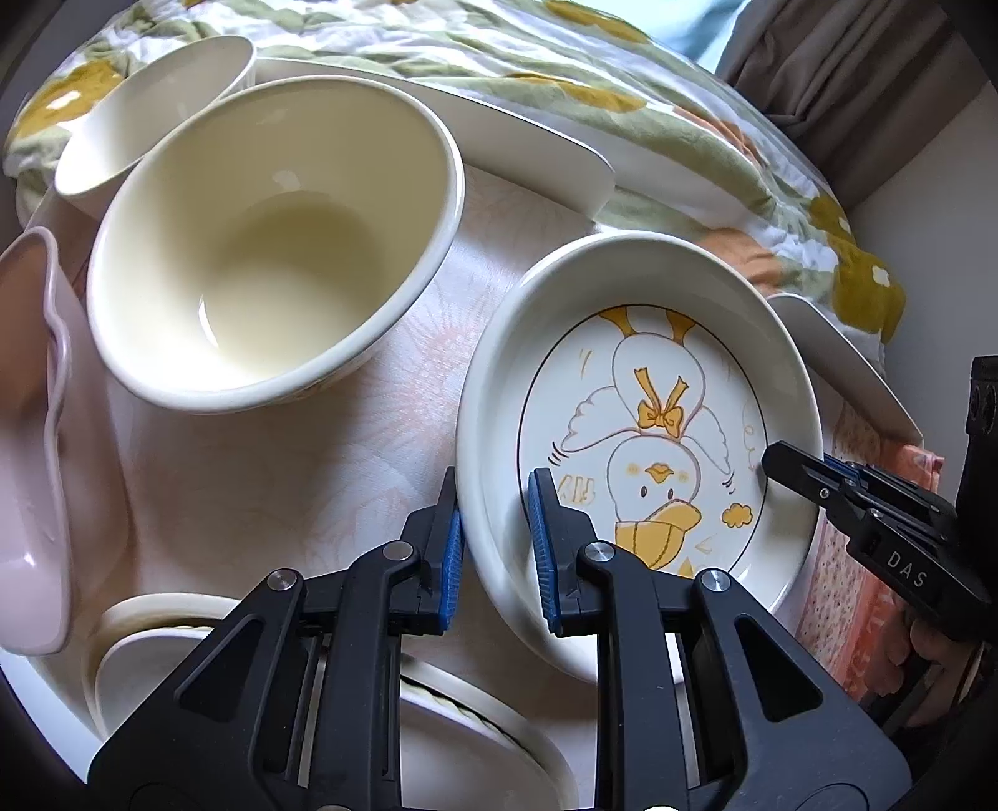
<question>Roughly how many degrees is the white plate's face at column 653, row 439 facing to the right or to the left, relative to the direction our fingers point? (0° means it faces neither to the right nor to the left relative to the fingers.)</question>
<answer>13 degrees right</answer>
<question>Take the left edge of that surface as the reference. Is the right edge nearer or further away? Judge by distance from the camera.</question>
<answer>Further away</answer>
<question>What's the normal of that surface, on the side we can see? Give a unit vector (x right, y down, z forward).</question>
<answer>[0.21, -0.18, -0.96]</answer>
